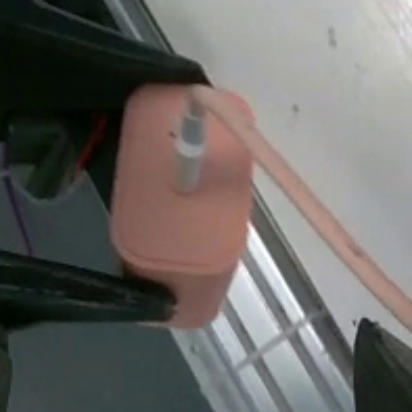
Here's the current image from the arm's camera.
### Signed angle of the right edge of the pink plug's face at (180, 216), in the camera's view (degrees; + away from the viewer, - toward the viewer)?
-3

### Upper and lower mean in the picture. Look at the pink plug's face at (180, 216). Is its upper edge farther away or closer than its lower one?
farther away

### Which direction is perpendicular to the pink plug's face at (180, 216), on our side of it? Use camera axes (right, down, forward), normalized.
[-0.01, -0.34, -0.94]

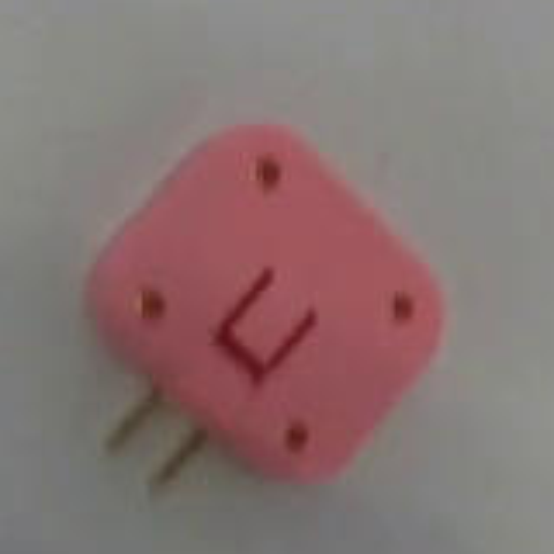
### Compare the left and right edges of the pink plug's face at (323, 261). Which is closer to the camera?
left

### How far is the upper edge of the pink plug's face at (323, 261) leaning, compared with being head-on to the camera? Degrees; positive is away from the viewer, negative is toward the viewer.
1

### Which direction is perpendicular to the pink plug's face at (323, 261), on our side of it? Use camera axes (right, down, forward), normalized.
[0.31, 0.00, -0.95]

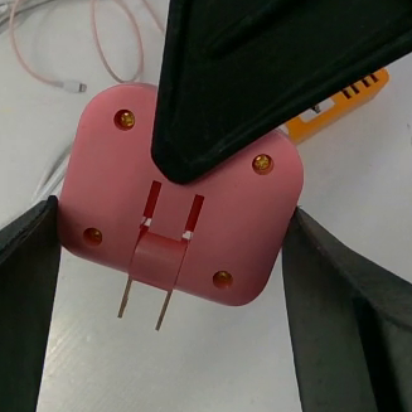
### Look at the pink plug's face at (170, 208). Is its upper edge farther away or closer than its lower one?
closer

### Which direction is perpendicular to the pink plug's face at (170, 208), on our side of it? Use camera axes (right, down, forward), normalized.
[-0.06, 0.27, -0.96]

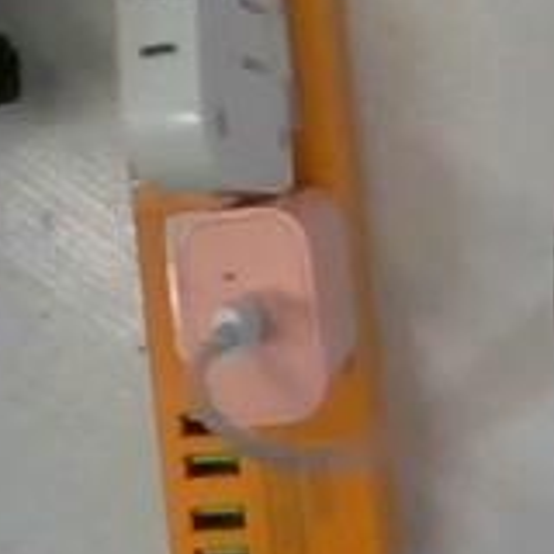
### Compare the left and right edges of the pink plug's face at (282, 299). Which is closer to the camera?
right

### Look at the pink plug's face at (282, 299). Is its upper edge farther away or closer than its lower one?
closer

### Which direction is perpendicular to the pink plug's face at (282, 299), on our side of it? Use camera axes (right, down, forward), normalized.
[-0.18, 0.13, -0.98]

